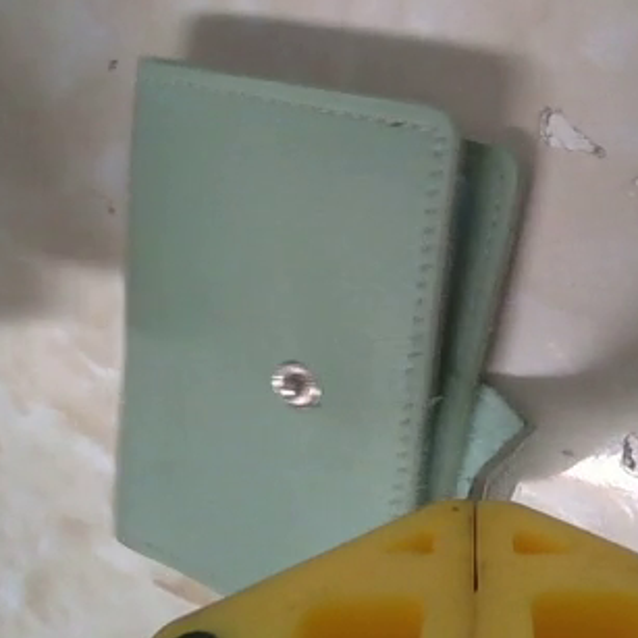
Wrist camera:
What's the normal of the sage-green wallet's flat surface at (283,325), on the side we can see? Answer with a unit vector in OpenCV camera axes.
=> [-0.63, 0.22, -0.74]
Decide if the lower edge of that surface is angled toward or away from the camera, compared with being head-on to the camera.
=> away
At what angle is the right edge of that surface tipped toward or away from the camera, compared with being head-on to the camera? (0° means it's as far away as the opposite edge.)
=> toward by 43°
